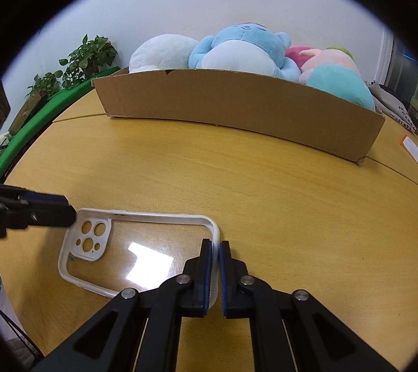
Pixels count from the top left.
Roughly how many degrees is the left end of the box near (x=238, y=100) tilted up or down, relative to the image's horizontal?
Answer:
9 degrees up
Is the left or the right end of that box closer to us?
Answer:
right
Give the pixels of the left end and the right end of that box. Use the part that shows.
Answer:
(x=91, y=102) and (x=377, y=146)
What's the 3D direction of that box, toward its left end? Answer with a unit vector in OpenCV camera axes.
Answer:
x=-0.93, y=-0.24, z=0.27
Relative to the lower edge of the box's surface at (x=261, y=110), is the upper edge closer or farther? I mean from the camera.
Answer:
closer
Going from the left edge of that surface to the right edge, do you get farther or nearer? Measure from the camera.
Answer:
nearer
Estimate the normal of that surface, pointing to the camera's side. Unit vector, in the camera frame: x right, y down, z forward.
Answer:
x=-0.34, y=0.79, z=-0.51
